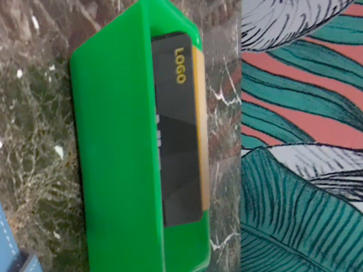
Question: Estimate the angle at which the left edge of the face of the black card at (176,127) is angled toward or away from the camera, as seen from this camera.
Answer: 35 degrees toward

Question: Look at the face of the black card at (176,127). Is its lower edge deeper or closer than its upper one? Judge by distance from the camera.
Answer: closer

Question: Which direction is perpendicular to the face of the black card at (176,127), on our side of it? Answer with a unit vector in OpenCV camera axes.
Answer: x=0.57, y=-0.18, z=-0.80

